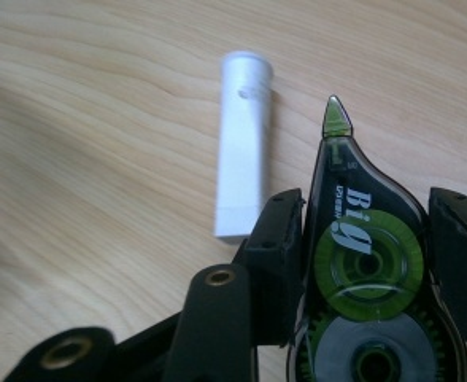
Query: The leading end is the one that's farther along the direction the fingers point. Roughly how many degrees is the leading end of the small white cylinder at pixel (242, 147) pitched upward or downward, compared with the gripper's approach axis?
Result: upward by 53°
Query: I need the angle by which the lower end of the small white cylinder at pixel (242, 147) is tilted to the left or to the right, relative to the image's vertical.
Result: to the left by 3°
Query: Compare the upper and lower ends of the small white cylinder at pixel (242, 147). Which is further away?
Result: the upper end
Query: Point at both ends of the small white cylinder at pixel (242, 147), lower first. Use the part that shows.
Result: (237, 238) and (247, 51)
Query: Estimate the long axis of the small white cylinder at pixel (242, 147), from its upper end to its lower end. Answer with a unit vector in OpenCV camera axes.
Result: (-0.05, 0.95, -0.32)
